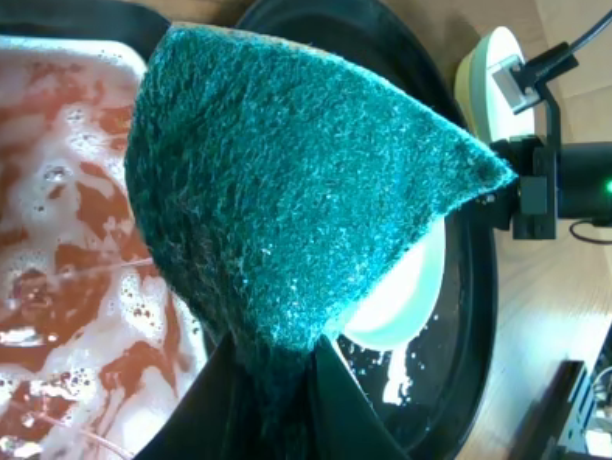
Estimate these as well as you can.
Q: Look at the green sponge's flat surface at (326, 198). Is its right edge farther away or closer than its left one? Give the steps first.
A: Normal (right, down, forward): x=0.25, y=-0.08, z=-0.96
Result: Farther away
